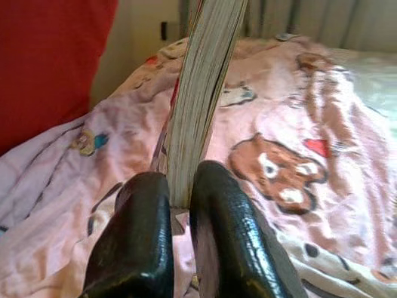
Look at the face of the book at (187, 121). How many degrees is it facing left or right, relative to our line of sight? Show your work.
Normal (right, down, forward): x=0.15, y=0.04, z=-0.99
Result: 7 degrees right
